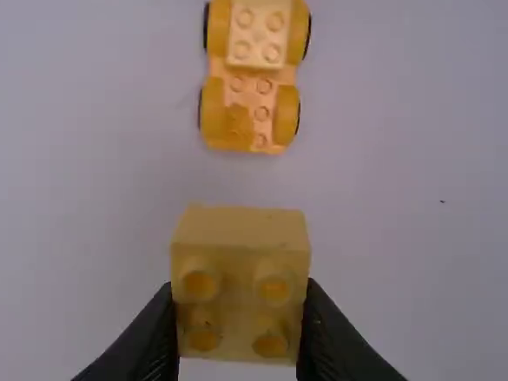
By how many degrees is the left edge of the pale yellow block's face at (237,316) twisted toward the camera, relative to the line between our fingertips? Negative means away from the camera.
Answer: -4
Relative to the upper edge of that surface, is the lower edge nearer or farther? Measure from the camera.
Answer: Farther.
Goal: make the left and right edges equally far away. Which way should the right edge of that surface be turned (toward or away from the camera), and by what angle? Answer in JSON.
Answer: {"turn": "away", "degrees": 5}
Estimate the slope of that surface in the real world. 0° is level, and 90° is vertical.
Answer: 9 degrees.
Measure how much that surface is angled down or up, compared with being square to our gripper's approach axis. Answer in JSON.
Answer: {"direction": "up", "degrees": 10}
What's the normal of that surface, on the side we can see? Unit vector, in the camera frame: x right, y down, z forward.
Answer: x=-0.02, y=0.32, z=-0.95
